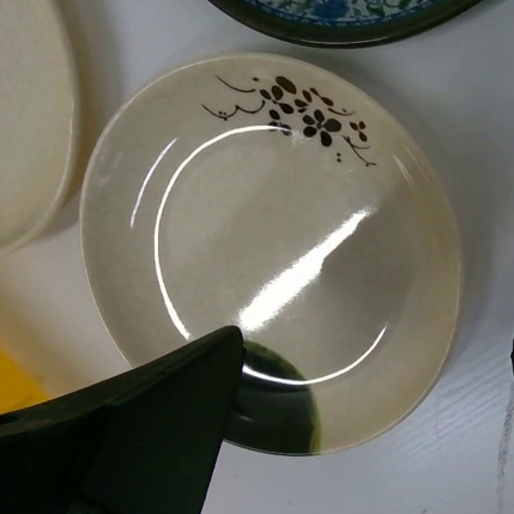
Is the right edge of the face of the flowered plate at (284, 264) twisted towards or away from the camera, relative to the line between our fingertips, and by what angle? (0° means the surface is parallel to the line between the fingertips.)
towards by 12°
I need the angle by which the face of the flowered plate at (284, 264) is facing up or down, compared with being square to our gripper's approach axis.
up by 33°
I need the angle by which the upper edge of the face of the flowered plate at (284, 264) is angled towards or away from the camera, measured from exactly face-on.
towards by 16°
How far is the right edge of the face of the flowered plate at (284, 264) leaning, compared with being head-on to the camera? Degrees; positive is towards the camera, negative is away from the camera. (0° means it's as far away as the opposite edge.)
26
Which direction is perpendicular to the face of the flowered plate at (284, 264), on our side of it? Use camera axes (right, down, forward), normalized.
x=-0.47, y=0.24, z=-0.85
